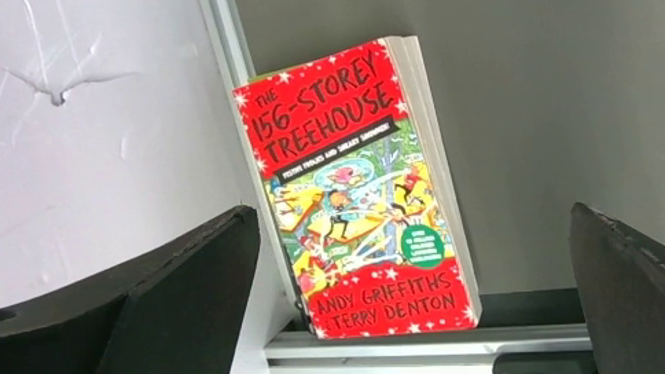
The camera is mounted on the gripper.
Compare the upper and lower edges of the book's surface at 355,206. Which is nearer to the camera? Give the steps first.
Normal (right, down, forward): x=-0.49, y=0.29, z=-0.82
Result: Upper
